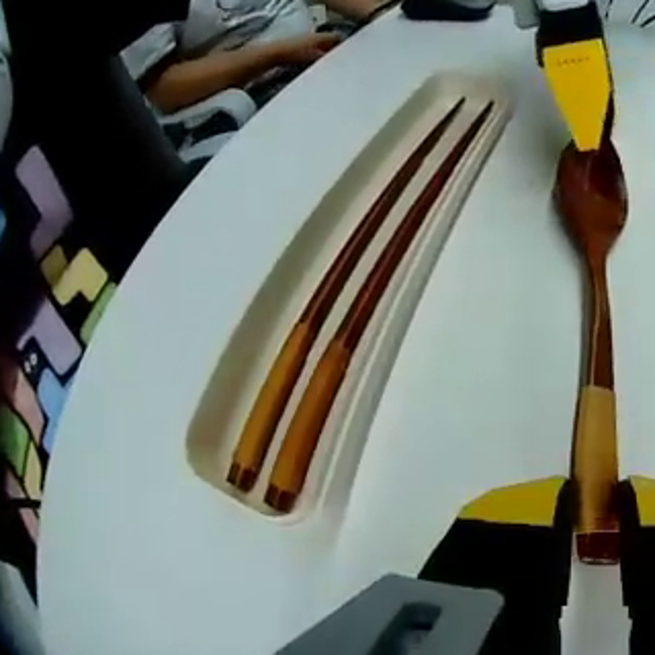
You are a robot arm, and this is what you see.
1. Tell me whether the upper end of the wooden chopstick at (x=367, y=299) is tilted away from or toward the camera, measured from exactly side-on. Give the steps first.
Ends: upper (x=494, y=104); lower (x=276, y=510)
Axis, lower to upper (right, down, forward): (0.47, -0.80, 0.38)
Result: Away.
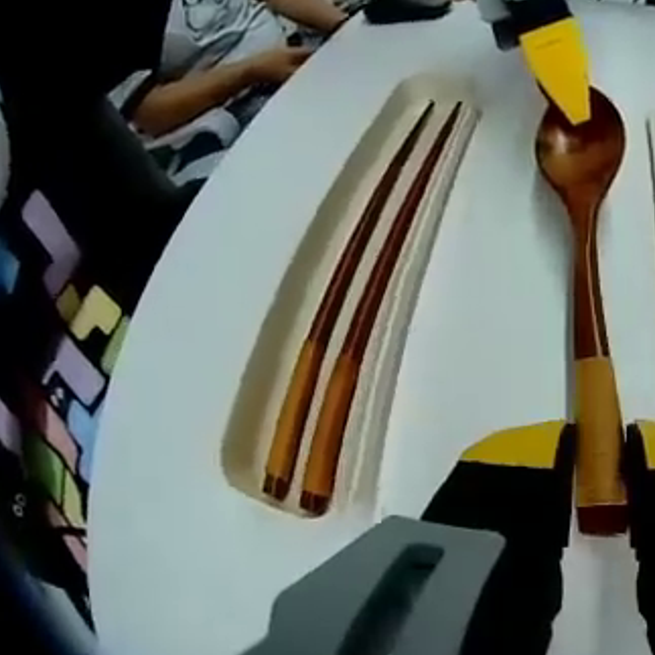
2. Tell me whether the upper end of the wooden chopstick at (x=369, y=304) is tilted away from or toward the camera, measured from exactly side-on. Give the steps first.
Ends: upper (x=461, y=104); lower (x=311, y=513)
Axis, lower to upper (right, down, forward): (0.37, -0.85, 0.37)
Result: Away.
